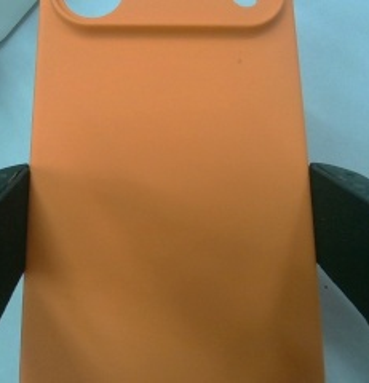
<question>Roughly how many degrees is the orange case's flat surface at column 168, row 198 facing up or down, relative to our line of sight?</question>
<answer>Up by 6°</answer>
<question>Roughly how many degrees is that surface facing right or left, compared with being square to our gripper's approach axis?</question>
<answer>Right by 1°</answer>
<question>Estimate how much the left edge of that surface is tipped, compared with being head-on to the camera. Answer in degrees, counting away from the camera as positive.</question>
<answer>-5</answer>
